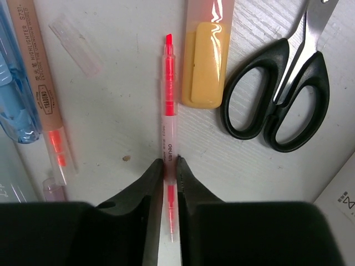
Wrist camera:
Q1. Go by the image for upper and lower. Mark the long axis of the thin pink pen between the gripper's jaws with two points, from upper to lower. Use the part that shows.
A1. (168,34) and (171,241)

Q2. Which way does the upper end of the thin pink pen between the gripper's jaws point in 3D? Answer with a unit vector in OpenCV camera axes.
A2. [0.00, -0.94, -0.35]

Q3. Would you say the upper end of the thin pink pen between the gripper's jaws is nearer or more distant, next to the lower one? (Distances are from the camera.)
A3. Nearer

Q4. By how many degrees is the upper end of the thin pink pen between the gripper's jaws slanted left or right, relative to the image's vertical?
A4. 1° left

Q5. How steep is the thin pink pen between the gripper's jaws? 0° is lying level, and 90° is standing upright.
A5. 0°

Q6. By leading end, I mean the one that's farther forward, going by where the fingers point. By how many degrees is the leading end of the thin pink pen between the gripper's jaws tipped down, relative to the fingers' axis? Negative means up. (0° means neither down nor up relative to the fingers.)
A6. -61

